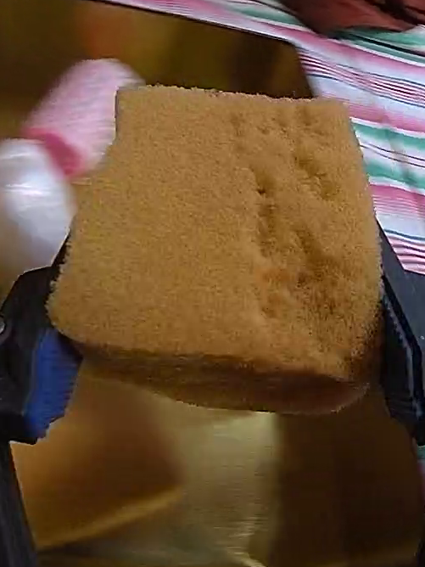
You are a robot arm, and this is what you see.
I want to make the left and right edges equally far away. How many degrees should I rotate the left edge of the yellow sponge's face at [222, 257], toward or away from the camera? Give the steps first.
Normal (right, down, forward): (0.14, -0.38, -0.92)
Result: Turn it 10° away from the camera.

